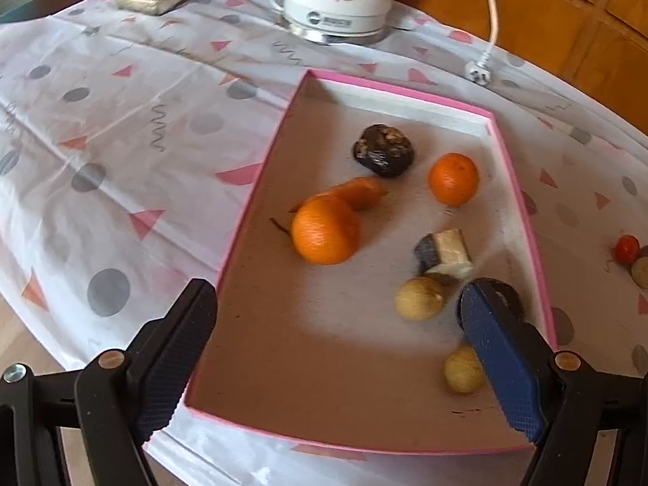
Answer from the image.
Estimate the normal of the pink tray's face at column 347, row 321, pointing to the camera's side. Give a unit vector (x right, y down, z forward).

[0.14, -0.57, -0.81]

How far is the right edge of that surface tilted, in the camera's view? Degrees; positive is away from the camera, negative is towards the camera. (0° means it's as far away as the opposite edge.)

12

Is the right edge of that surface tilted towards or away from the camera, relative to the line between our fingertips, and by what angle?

9° away from the camera

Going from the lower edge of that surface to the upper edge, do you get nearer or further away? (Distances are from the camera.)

Further away

